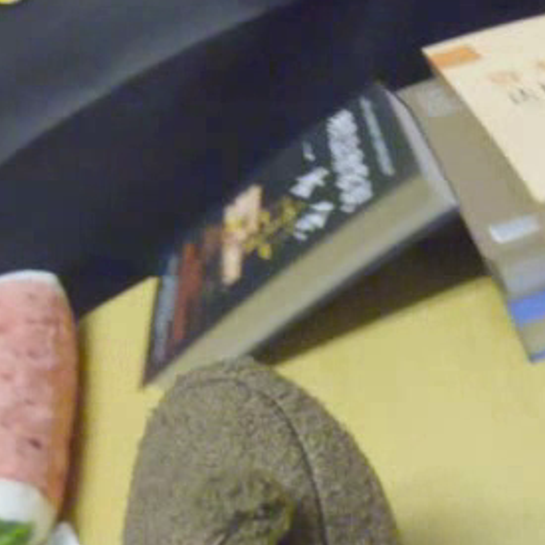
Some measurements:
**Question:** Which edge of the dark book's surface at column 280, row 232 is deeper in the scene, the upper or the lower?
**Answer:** upper

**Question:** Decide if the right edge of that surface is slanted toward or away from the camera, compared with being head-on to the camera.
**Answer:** toward

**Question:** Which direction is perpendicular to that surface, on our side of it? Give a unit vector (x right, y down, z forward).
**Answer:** (-0.73, -0.50, -0.46)

